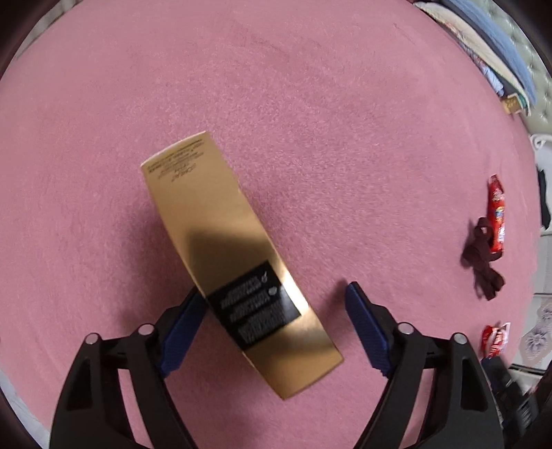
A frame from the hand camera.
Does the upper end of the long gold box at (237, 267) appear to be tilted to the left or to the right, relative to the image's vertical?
To the left.

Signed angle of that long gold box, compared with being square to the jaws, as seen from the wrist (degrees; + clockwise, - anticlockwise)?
-32

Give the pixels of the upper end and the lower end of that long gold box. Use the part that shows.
(173, 144) and (315, 382)

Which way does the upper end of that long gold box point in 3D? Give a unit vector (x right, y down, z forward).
x=-0.51, y=-0.86, z=0.06

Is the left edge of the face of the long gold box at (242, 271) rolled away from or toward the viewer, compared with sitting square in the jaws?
Toward the viewer.

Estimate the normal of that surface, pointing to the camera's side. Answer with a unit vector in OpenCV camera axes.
x=0.19, y=-0.18, z=-0.96

